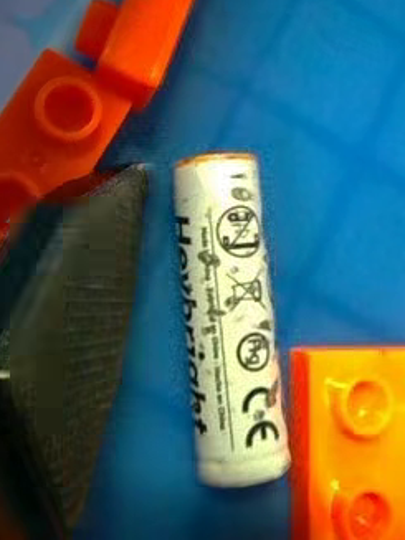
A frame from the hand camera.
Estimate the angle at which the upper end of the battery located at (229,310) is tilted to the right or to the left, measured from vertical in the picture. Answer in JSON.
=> {"direction": "left", "degrees": 5}
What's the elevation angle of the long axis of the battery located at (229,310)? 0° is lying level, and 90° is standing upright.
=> 0°
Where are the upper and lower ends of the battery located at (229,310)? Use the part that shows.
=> (215,152) and (245,487)
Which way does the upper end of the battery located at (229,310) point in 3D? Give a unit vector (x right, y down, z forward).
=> [-0.09, -1.00, 0.02]
